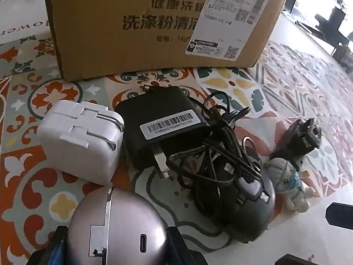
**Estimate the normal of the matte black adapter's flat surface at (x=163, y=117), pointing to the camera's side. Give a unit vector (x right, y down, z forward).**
[0.09, -0.62, -0.78]

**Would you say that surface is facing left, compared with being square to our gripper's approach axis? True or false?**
True

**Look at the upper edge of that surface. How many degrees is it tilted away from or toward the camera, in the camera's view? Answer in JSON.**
{"direction": "away", "degrees": 42}

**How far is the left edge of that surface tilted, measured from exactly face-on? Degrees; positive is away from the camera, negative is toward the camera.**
-3

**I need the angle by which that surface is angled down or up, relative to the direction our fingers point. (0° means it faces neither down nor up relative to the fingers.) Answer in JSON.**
{"direction": "up", "degrees": 43}

